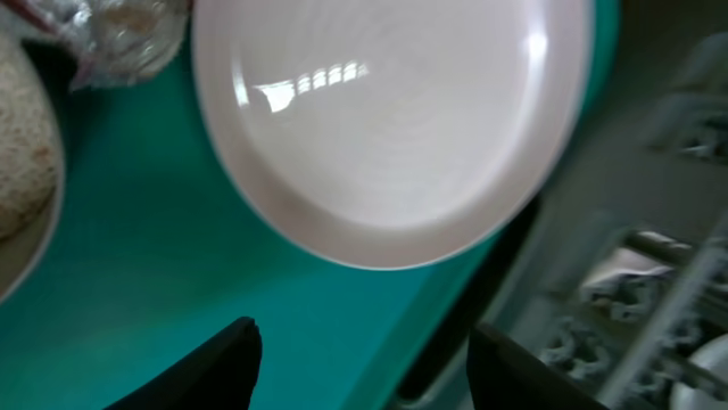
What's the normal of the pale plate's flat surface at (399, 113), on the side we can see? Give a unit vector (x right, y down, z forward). (0.38, 0.30, -0.88)
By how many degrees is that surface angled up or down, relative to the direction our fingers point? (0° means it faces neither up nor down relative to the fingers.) 7 deg up
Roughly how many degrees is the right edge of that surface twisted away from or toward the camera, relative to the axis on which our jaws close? 22 deg away
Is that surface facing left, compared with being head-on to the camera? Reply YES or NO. NO
